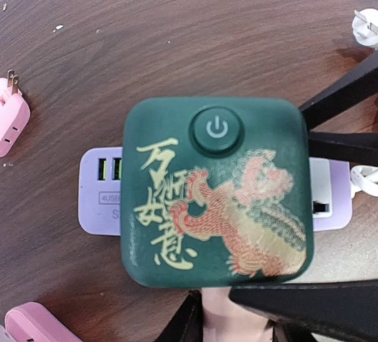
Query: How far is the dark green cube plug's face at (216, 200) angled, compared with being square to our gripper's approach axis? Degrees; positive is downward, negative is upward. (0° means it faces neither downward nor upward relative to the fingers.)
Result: -34
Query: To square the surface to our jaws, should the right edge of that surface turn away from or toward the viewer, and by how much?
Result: turn it 7 deg toward the viewer
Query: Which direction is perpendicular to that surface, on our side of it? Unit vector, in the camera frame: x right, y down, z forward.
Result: (-0.07, -0.19, -0.98)
